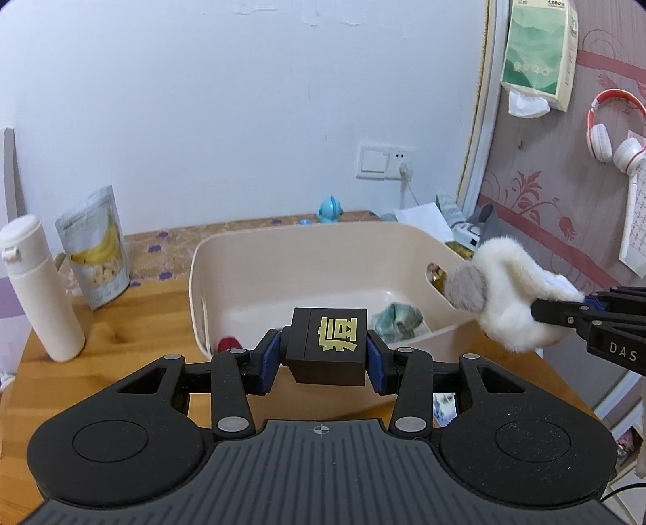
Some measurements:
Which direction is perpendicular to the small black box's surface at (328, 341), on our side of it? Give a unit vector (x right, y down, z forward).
[-0.12, -0.72, -0.69]
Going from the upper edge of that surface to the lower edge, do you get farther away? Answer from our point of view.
No
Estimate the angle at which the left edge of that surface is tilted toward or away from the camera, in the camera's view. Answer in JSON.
{"direction": "away", "degrees": 7}
